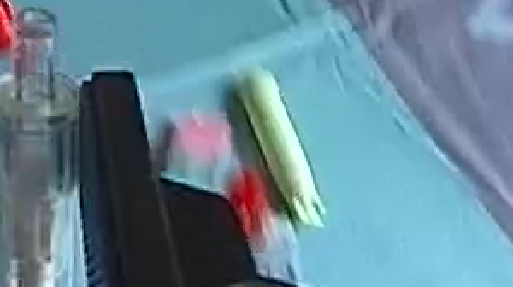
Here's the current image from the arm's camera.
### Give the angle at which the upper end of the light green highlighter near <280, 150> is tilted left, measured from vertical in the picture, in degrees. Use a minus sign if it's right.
21

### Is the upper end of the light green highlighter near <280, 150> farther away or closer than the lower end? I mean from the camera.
farther away

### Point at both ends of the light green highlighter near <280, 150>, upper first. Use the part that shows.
<249, 70> and <311, 229>

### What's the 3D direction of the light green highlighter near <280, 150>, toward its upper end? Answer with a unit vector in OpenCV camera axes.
(-0.32, -0.83, 0.46)

